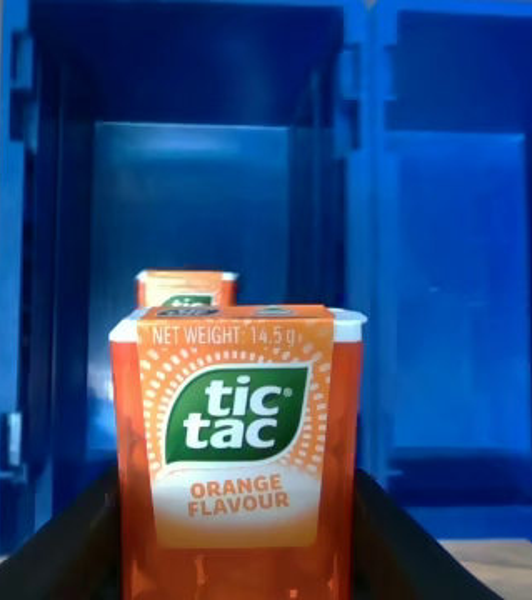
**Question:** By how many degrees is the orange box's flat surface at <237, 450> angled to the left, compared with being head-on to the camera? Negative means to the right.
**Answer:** -2

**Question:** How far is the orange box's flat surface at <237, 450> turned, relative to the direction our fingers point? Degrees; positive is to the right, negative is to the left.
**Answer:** 5

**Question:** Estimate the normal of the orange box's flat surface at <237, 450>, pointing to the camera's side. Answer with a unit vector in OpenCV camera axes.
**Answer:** [0.09, 0.02, -1.00]

